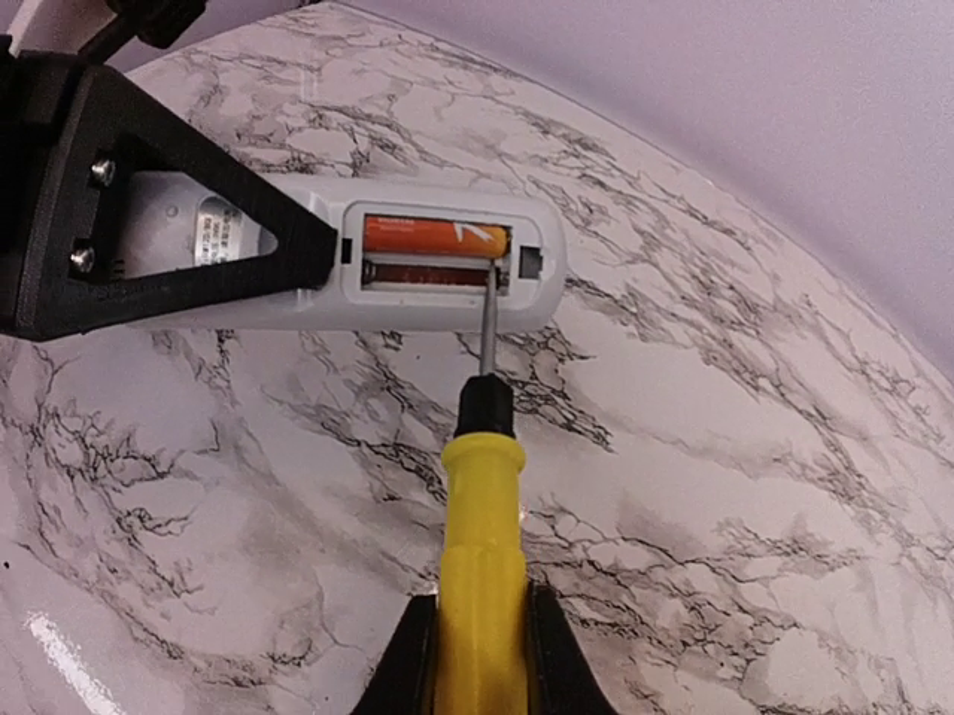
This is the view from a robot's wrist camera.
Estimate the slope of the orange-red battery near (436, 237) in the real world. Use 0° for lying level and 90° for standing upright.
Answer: 6°.
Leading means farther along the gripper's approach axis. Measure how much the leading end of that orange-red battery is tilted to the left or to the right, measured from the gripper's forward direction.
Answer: 73° to the right.
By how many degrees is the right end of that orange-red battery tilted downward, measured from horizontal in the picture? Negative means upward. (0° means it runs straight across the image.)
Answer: 5
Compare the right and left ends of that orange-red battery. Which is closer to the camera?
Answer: The left end.
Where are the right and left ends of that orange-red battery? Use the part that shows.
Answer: (508, 244) and (363, 231)
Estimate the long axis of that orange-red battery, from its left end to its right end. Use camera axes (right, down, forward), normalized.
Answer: x=0.93, y=0.02, z=0.36
